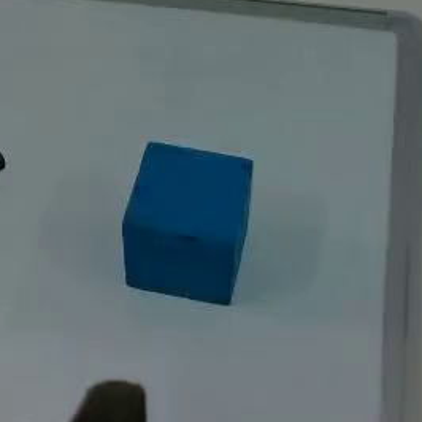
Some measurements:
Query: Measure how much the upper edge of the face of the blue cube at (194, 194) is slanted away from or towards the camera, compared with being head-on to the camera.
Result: 40 deg away
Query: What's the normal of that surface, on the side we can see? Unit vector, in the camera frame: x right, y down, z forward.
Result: (0.05, -0.63, -0.78)
